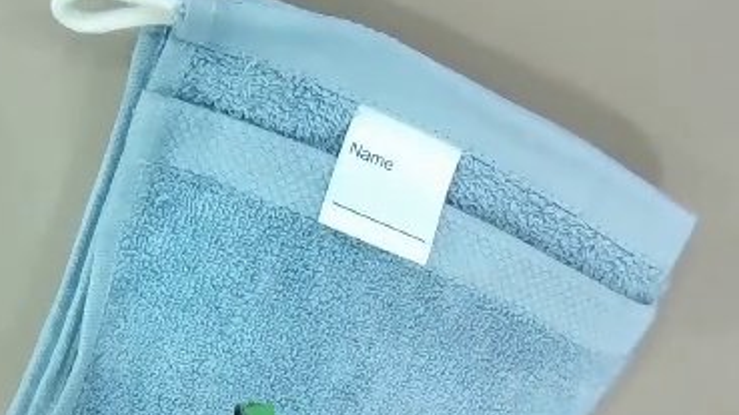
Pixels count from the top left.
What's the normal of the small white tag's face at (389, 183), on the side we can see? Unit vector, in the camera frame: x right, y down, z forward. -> x=0.11, y=0.32, z=-0.94
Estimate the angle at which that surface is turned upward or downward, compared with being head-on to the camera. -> downward by 17 deg
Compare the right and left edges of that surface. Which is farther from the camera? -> the right edge
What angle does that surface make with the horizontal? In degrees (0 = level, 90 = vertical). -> 3 deg
